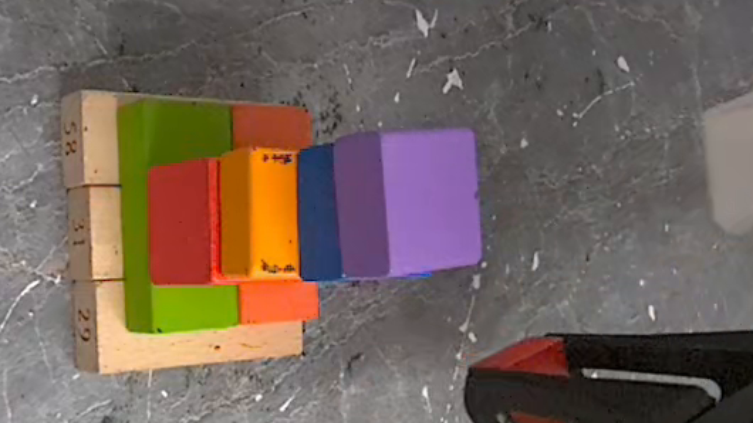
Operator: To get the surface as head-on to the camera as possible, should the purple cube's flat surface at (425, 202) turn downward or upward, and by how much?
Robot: Turn it 5° down
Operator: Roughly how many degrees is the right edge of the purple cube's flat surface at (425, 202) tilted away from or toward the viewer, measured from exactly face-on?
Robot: 44° away
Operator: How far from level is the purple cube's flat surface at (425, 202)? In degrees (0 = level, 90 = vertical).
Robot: 3°
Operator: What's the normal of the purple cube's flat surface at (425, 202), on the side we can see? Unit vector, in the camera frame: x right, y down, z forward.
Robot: (0.66, -0.06, -0.75)
